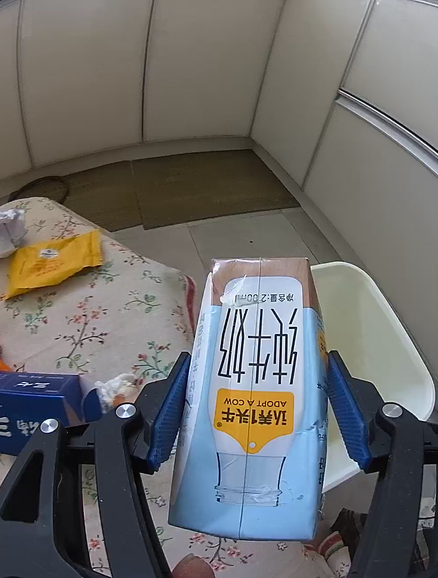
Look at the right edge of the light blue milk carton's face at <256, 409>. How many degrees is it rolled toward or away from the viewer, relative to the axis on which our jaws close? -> 4 degrees toward
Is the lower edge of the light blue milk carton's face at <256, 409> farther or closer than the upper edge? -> closer
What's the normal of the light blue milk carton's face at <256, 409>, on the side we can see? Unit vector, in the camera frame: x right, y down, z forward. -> (-0.17, -0.59, -0.79)
